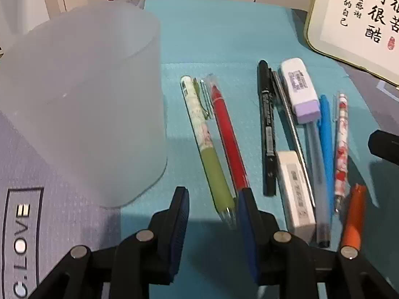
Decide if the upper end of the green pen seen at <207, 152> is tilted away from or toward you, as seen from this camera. away
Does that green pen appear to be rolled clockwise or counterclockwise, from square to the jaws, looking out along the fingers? CCW
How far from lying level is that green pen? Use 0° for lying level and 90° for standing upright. 2 degrees
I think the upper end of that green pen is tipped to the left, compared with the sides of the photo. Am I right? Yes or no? yes
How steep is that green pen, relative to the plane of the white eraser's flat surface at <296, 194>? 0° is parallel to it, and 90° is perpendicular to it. 3 degrees
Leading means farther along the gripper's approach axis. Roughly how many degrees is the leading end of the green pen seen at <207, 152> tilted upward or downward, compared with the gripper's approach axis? up by 44 degrees
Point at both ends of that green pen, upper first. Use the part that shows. <183, 75> and <232, 227>
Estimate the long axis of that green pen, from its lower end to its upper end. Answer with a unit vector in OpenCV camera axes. [-0.26, -0.85, 0.46]
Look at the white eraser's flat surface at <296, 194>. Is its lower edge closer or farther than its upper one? closer
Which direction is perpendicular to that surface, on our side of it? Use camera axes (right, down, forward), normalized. [0.06, -0.53, -0.84]
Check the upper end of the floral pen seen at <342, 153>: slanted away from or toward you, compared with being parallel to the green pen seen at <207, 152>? away
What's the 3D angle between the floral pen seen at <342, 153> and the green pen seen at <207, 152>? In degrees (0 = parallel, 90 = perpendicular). 38 degrees
